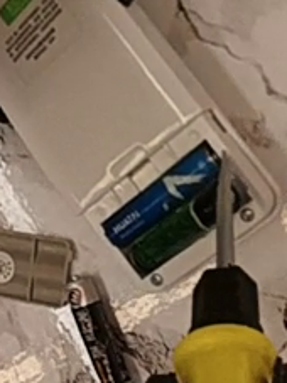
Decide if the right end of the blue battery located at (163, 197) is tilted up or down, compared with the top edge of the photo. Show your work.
Ends: right (217, 156); left (108, 238)
Result: up
